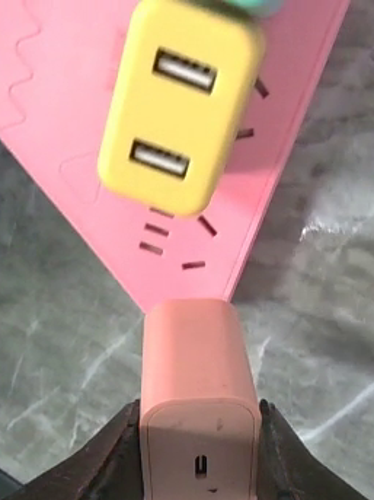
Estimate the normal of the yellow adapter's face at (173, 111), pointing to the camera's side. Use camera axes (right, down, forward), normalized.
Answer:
[-0.17, 0.37, -0.91]
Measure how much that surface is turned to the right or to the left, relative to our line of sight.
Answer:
11° left
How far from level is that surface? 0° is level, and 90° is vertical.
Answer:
22°
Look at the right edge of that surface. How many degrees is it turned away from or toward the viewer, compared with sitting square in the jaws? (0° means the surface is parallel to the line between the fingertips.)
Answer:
6° toward
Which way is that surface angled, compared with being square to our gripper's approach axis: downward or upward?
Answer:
up
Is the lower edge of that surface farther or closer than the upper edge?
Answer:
farther
